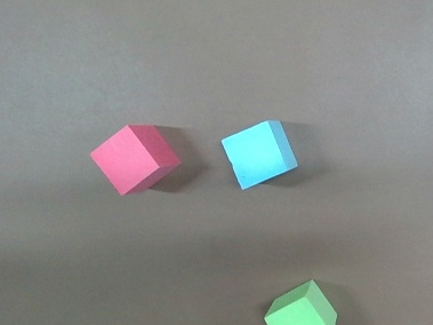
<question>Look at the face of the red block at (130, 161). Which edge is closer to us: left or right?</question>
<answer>Right.</answer>
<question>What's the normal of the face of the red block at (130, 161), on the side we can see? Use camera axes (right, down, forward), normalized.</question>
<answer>[-0.38, 0.11, -0.92]</answer>
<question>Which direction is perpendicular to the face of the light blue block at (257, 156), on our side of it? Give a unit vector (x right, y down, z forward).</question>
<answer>[-0.37, 0.09, -0.92]</answer>
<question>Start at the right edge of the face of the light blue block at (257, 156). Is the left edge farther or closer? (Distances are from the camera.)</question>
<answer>Farther.</answer>
